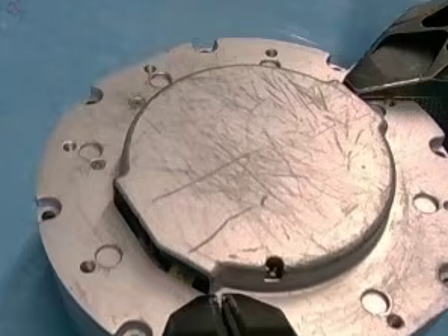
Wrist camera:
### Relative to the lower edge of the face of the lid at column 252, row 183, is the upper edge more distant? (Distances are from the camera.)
yes

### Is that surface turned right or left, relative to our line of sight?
right

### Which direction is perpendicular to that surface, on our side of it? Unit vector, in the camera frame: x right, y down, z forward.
[0.16, -0.67, -0.73]

